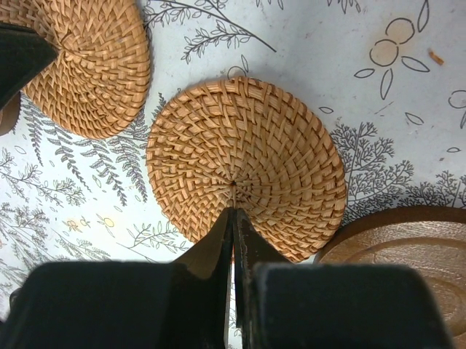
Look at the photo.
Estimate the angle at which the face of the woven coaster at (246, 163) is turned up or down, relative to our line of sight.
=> Down by 24°.
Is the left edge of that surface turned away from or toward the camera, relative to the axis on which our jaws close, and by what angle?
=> Away by 20°.
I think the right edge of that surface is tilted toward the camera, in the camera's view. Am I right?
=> Yes.
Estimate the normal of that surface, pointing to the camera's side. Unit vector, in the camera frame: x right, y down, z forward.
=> (-0.36, 0.42, -0.83)
